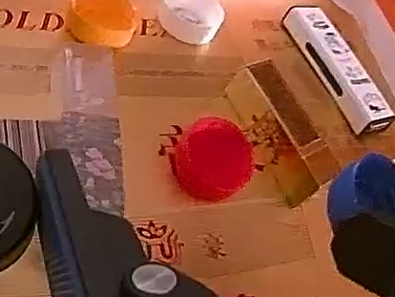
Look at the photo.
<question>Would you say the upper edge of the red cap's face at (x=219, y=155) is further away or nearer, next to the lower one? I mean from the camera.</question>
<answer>Further away.</answer>
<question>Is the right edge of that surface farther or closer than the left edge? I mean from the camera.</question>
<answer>Farther.</answer>
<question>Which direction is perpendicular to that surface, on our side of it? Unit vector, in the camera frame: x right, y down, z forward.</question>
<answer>x=0.44, y=-0.41, z=-0.80</answer>
